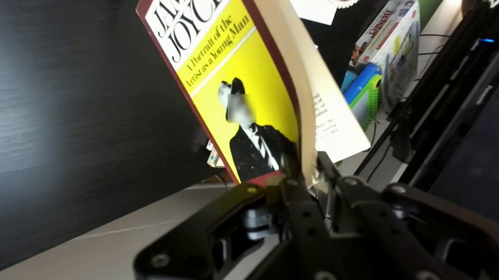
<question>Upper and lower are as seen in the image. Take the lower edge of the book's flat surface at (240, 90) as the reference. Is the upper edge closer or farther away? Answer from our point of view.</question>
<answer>Closer</answer>
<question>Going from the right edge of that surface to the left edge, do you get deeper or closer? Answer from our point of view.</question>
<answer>Deeper</answer>
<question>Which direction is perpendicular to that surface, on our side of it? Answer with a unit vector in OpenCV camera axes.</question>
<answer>x=-0.57, y=0.37, z=-0.73</answer>
